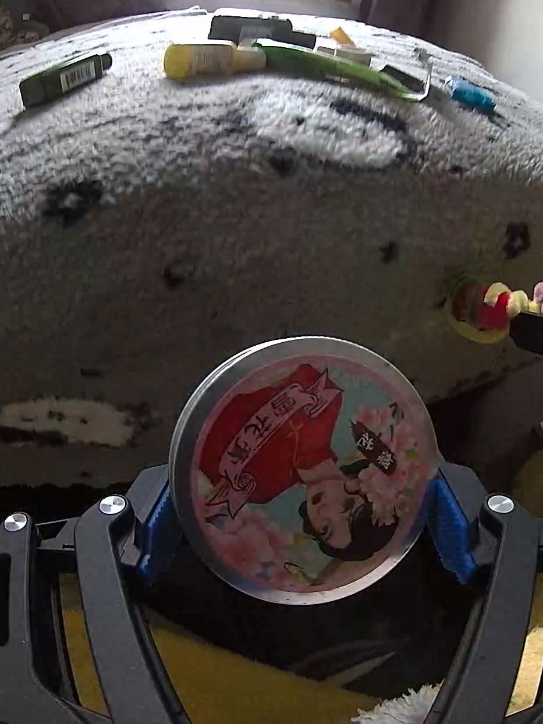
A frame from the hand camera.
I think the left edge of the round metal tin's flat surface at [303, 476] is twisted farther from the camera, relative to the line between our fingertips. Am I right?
Nope.
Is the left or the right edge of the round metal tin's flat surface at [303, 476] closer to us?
Left.
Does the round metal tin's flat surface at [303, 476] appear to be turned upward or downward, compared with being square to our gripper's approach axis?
Up.
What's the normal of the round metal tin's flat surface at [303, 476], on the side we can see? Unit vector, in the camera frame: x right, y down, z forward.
(0.20, -0.18, -0.96)
